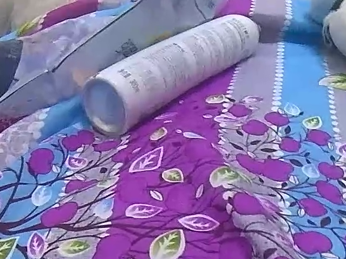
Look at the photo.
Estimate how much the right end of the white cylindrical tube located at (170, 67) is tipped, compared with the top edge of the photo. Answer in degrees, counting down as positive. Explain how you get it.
Ends: right (258, 28); left (87, 117)
Result: -27
